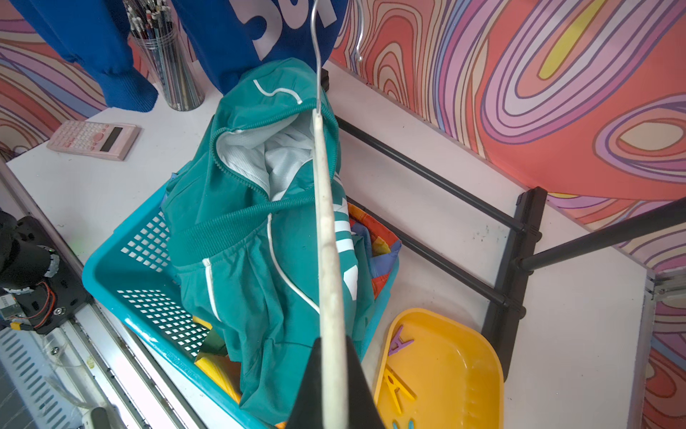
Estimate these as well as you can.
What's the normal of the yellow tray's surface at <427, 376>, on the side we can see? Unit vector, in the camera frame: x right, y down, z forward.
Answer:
(0.11, -0.45, -0.89)
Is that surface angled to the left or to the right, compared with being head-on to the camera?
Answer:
To the right.
